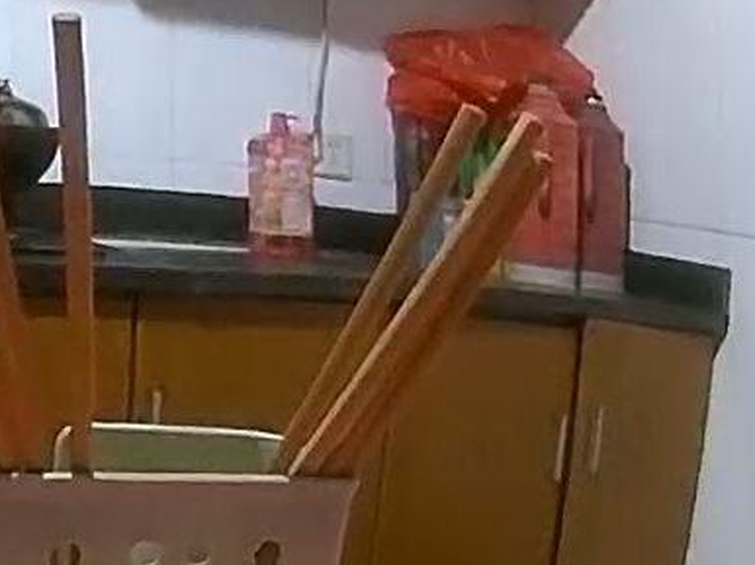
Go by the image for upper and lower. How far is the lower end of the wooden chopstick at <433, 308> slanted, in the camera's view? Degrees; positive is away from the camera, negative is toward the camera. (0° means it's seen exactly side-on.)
7
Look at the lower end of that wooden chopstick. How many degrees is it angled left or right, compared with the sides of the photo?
33 degrees left.
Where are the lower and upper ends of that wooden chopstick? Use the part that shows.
<313, 481> and <544, 131>
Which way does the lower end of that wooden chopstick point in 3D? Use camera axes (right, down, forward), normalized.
[-0.57, 0.81, 0.13]
